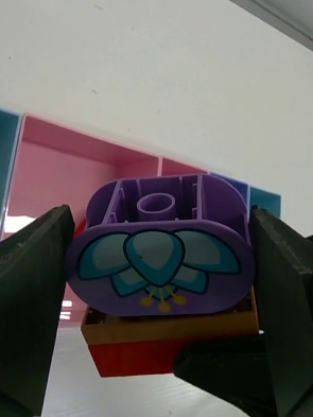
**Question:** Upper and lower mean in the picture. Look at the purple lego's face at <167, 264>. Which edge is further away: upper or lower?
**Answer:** lower

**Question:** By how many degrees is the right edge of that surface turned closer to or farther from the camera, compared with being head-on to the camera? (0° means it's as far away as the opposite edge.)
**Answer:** 4 degrees closer

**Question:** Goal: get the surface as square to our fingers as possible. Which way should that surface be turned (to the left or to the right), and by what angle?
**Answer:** turn it 2 degrees right

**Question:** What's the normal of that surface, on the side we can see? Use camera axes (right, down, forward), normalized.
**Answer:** (-0.08, 0.49, -0.87)

